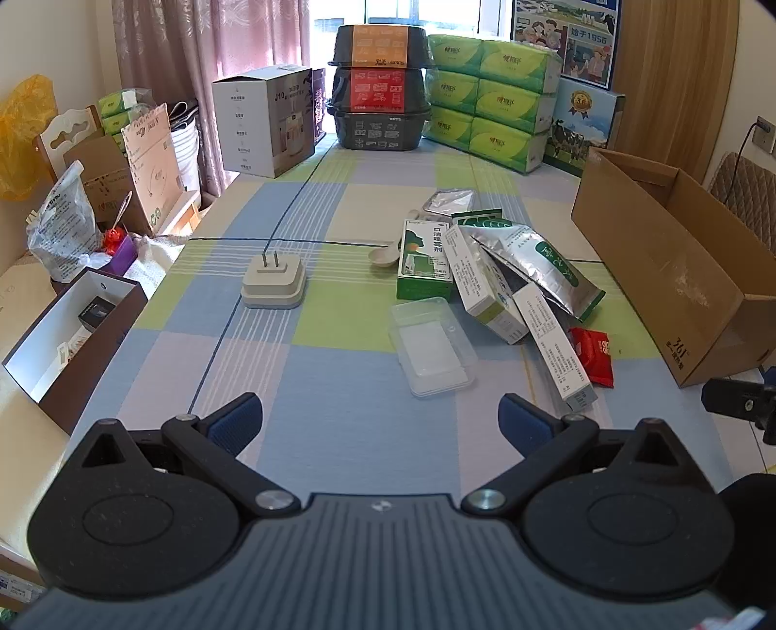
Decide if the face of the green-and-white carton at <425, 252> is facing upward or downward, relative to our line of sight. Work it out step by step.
Normal (right, down, forward): (0.03, -0.69, -0.72)
Result: up
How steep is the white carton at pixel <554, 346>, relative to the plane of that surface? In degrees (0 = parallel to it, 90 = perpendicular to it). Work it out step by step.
Ends: upper <522, 286>; lower <584, 408>
Axis, lower to upper (right, down, forward): (-0.11, -0.70, 0.70)
Other normal: (0.03, -0.69, -0.72)
Result: 2°
